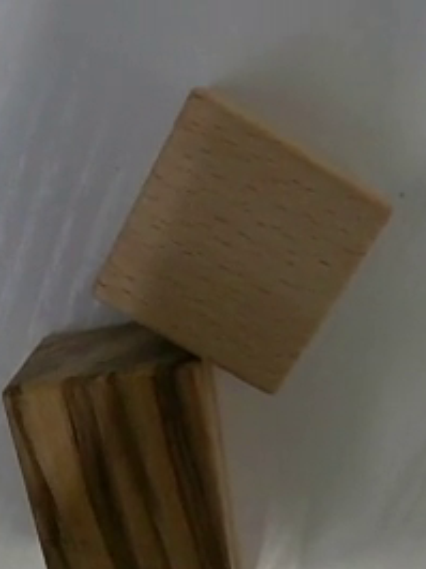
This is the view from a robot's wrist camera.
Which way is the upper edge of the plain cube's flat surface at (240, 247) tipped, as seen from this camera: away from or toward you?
Toward
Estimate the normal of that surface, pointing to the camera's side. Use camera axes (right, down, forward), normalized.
[-0.03, 0.21, -0.98]
